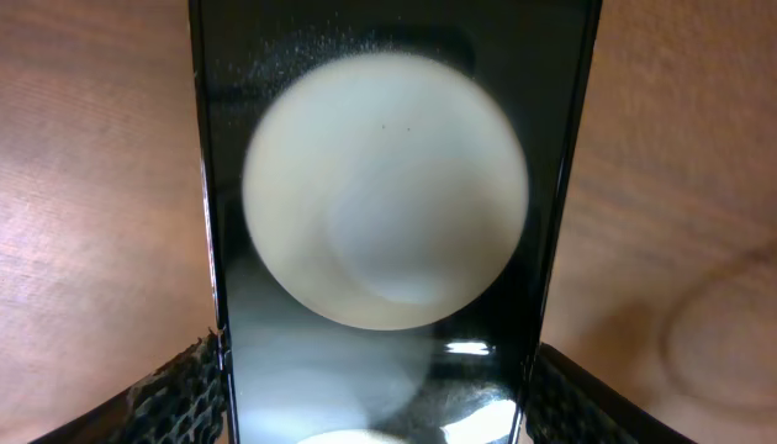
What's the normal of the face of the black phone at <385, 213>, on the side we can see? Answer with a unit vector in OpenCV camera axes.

(0.03, 0.24, -0.97)

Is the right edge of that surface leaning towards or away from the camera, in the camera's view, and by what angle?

Away from the camera by 1°.

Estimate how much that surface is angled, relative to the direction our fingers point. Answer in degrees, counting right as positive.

1

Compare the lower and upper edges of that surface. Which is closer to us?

The upper edge.

